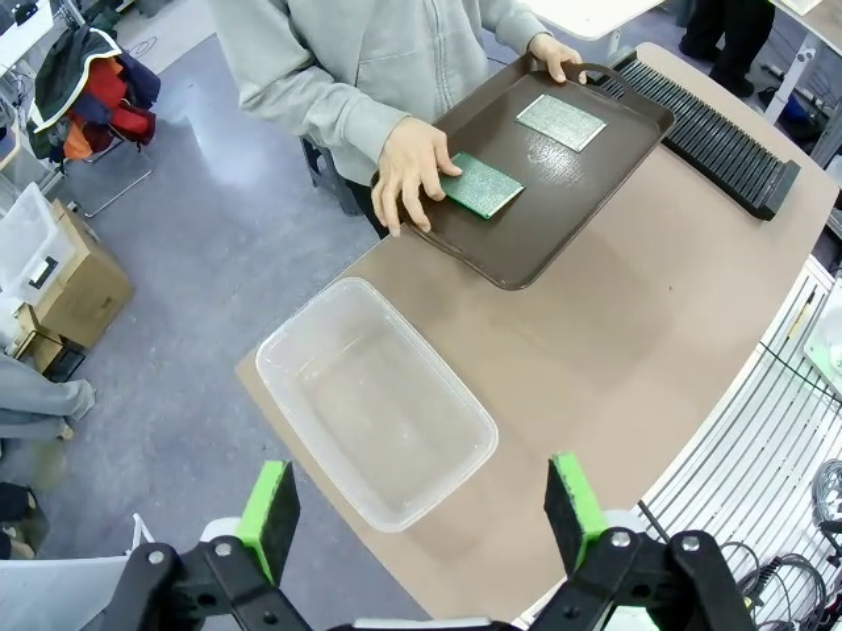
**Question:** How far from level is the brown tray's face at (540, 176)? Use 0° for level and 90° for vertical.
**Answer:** 7 degrees

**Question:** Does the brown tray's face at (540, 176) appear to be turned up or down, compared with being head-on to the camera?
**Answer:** up

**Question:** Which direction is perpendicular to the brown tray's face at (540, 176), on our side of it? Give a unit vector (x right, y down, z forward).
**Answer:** x=-0.21, y=-0.41, z=-0.89

